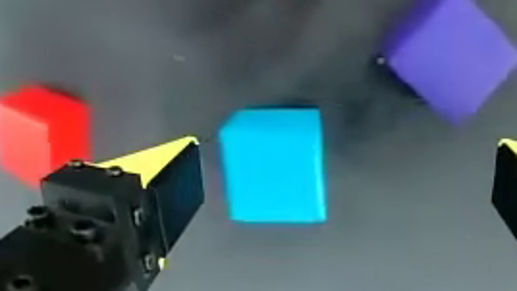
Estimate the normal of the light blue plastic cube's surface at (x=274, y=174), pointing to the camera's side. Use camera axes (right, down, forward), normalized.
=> [-0.17, 0.32, -0.93]
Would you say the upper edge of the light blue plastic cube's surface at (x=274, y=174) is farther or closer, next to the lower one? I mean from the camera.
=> closer
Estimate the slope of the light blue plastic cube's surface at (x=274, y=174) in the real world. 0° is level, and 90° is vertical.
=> 1°
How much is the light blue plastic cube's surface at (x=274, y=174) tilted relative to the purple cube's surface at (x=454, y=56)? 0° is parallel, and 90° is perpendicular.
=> 2°
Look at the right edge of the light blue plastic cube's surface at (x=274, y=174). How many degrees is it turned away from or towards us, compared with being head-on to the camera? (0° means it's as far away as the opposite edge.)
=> towards by 8°
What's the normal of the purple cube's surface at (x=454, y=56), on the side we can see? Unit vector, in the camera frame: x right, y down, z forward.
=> [-0.16, 0.35, -0.92]
